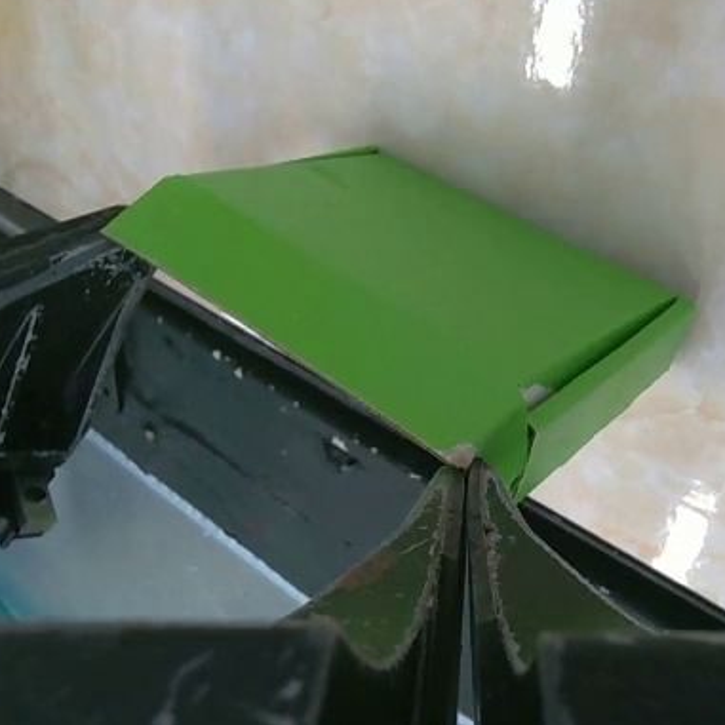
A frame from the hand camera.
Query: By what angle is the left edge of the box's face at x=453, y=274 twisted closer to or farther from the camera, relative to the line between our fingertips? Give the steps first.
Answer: Normal (right, down, forward): [0.13, -0.81, -0.57]
Line between the fingertips: [0.99, 0.01, -0.15]
Result: closer by 12 degrees
